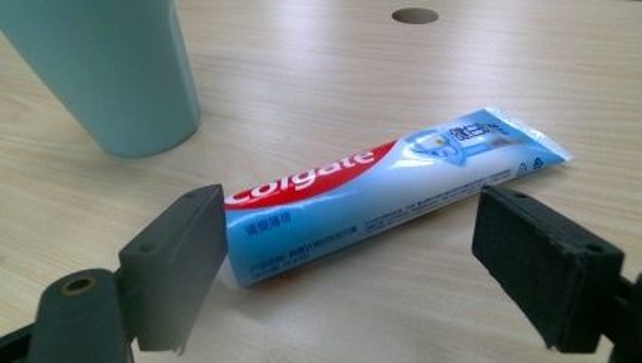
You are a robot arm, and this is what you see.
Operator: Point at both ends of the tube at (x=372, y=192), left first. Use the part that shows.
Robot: (x=213, y=254) and (x=555, y=121)
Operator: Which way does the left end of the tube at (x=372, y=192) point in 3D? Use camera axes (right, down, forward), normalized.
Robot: [-0.88, 0.31, -0.36]
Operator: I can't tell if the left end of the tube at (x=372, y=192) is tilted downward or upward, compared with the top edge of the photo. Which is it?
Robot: downward
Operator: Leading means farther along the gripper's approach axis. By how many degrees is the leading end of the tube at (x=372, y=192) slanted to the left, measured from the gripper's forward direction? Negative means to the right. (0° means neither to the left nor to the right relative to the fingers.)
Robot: -64
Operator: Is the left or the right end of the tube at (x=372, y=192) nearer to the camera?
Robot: the left end
